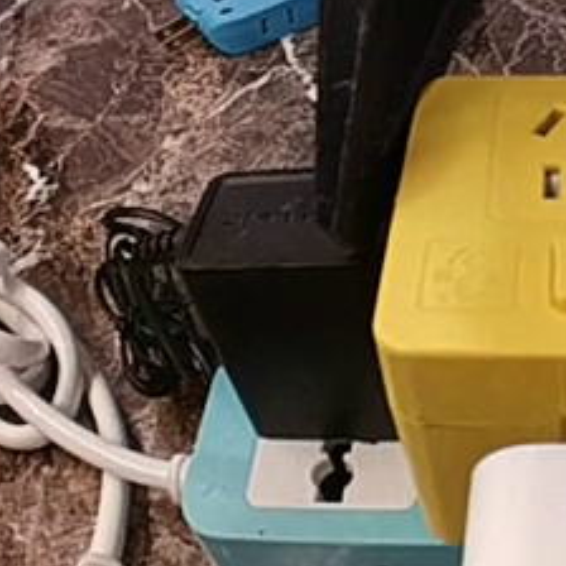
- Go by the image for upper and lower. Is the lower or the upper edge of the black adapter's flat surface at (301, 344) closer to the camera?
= the upper edge
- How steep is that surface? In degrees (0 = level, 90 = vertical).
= 88°
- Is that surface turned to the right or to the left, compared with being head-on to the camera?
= to the left
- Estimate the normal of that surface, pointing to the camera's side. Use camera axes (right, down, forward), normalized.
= [-0.22, 0.68, -0.70]
